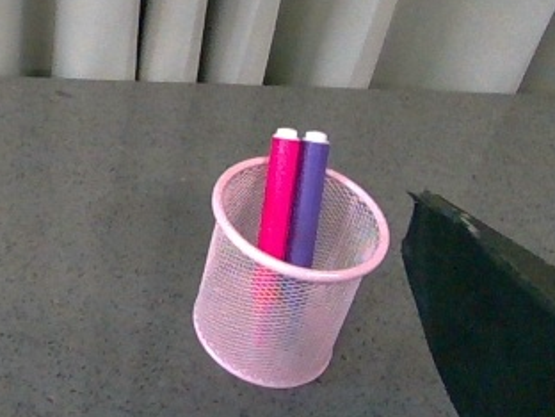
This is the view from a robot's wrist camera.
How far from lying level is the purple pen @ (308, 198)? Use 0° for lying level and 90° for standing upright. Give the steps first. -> Ends: lower (298, 265); upper (318, 132)
Axis, upper to lower (right, down, forward): (-0.17, 0.98, 0.13)
Up: (0.22, -0.76, -0.62)
Result: 59 degrees.
